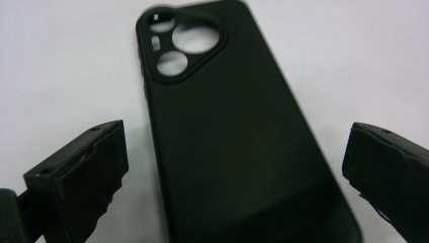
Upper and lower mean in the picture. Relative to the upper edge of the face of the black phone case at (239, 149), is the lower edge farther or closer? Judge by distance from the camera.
Closer

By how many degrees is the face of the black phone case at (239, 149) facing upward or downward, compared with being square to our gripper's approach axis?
39 degrees up

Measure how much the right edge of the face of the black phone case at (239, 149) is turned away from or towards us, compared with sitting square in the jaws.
0 degrees

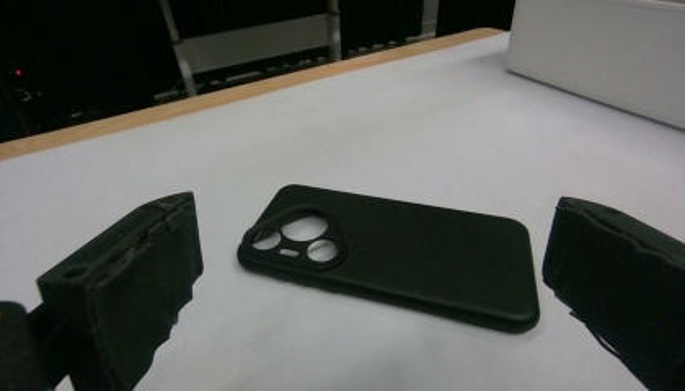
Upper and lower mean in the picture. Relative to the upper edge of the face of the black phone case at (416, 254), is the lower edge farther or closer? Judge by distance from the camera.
Closer

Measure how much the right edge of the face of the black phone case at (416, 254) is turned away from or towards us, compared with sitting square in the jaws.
2 degrees towards

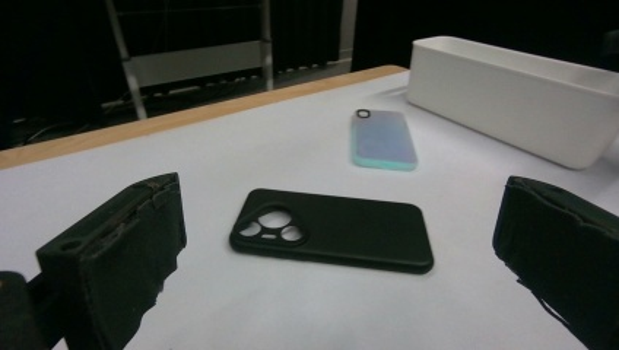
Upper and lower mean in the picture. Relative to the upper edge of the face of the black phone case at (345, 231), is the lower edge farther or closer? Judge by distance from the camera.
Closer

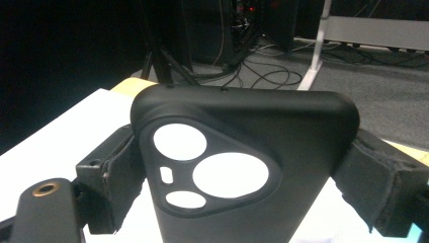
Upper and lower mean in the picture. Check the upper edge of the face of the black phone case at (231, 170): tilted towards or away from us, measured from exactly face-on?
Towards

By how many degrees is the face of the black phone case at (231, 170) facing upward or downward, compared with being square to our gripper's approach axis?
13 degrees down

